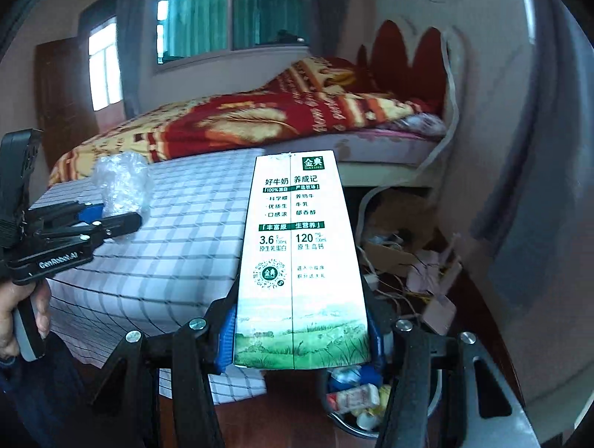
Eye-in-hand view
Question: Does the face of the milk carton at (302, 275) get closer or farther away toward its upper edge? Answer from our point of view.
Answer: Farther away.

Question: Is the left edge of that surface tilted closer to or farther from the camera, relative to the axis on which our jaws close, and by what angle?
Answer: Farther by 4°.

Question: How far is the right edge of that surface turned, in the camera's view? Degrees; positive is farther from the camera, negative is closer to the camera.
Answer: -3

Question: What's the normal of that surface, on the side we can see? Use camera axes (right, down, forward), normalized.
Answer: x=-0.07, y=-0.60, z=-0.80

